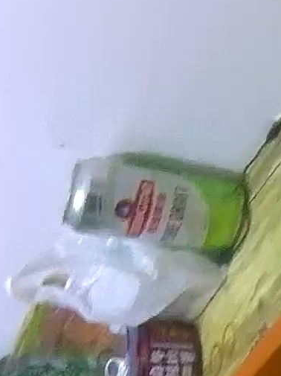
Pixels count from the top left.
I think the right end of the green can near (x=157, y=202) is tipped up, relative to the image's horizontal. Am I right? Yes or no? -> No.
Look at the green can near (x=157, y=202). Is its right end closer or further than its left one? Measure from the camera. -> Further.
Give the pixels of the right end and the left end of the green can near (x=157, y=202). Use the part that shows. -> (x=246, y=224) and (x=69, y=184)
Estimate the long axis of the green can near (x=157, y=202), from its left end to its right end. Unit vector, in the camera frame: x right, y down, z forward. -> (0.95, 0.26, 0.15)
